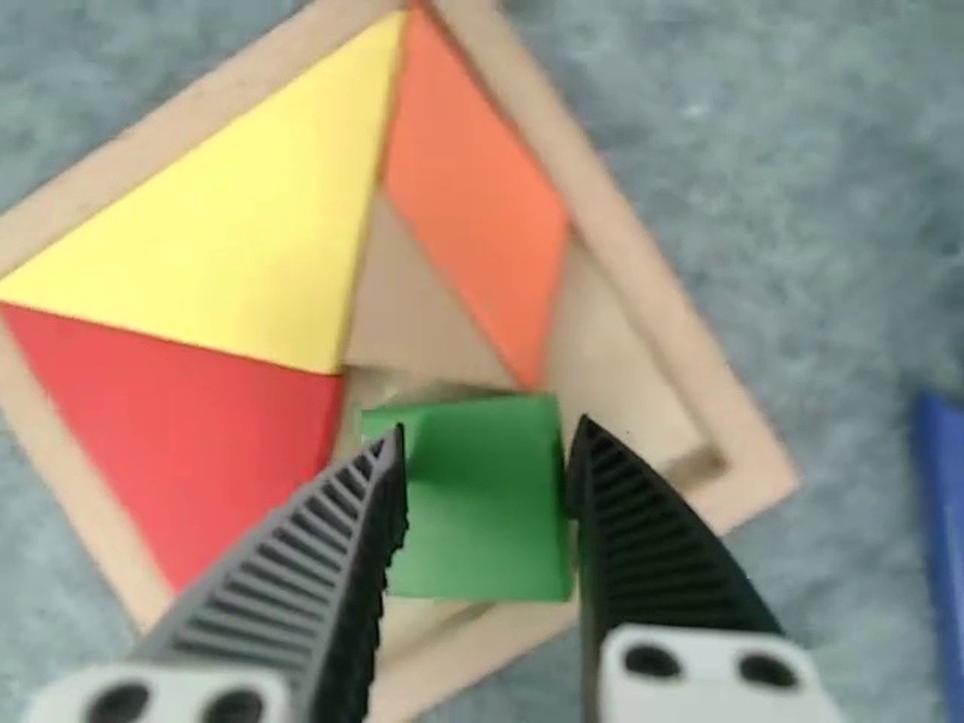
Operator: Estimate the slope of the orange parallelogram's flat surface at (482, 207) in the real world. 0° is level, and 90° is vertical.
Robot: 2 degrees
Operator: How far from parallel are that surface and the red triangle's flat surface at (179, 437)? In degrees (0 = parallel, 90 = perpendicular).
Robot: 2 degrees
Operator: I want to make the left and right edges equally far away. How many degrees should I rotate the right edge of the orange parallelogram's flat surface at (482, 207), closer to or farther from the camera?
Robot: turn it 4 degrees farther from the camera
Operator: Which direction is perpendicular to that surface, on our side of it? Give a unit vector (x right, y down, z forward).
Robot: [-0.07, 0.04, -1.00]
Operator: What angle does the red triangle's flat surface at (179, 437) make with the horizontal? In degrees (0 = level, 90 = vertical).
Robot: 0 degrees
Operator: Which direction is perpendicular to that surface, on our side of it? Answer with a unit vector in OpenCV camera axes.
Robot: [-0.07, 0.00, -1.00]
